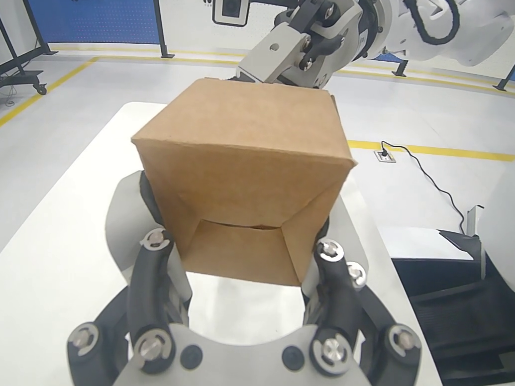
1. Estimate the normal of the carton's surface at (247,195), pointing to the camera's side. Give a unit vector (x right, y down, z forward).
[-0.07, 0.68, -0.73]
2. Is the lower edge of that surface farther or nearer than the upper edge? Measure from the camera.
Farther
